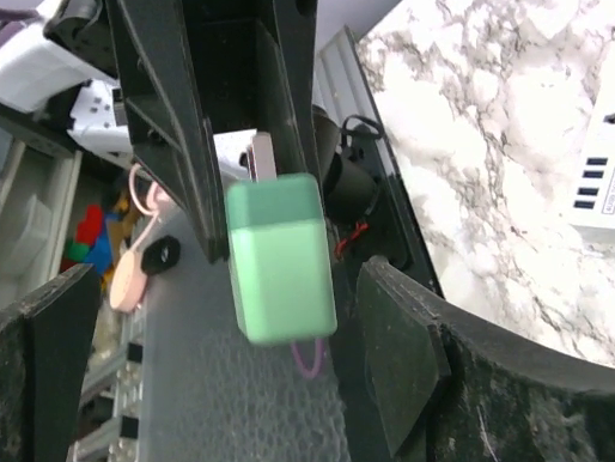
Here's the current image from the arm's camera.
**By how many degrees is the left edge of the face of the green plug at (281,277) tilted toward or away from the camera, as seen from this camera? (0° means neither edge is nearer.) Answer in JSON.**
{"direction": "toward", "degrees": 7}

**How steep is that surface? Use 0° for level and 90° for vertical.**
62°

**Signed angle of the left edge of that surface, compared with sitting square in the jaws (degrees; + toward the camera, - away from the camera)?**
3

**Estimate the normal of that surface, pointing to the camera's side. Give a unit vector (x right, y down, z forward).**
x=0.17, y=0.04, z=-0.98

